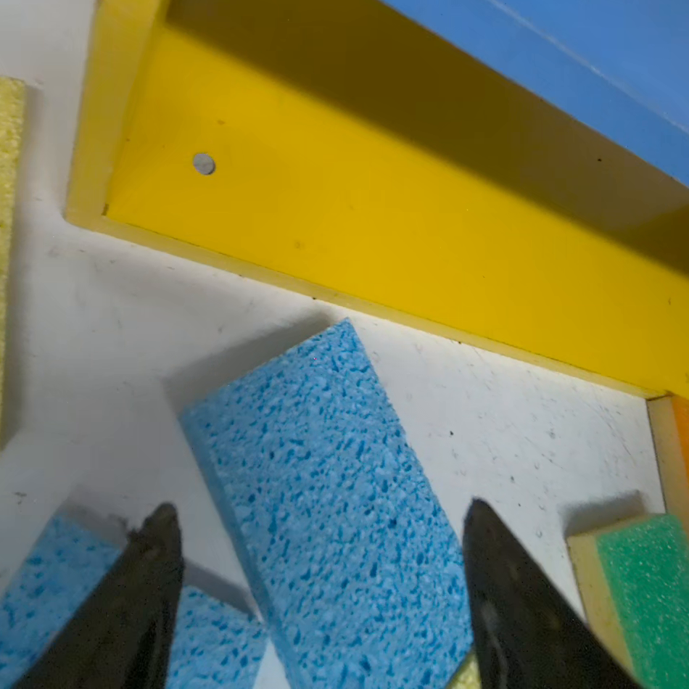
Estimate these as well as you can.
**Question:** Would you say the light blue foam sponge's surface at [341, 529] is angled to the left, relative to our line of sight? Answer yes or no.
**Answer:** no

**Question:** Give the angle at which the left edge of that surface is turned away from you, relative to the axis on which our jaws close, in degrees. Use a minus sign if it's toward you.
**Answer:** -27

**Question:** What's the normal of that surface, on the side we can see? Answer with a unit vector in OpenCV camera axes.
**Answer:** [0.51, -0.25, -0.83]

